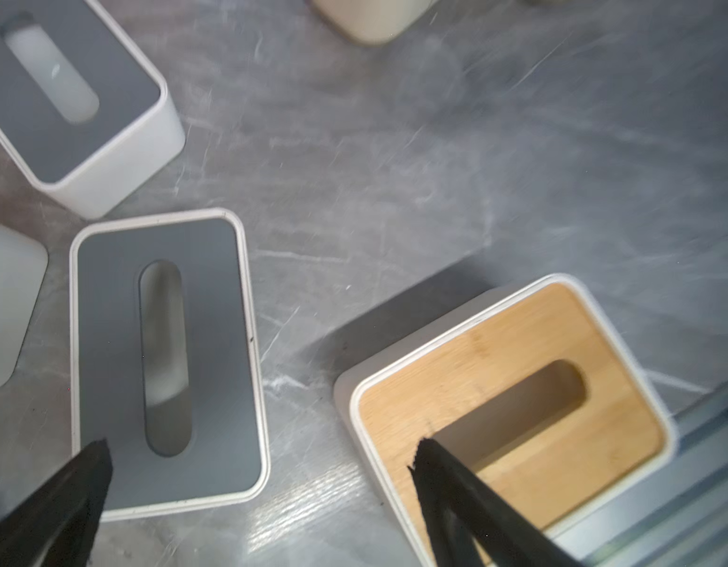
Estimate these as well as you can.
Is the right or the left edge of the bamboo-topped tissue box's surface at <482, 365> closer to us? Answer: Left
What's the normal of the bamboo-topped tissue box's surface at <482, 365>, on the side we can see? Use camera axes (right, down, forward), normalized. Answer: [0.26, -0.18, -0.95]
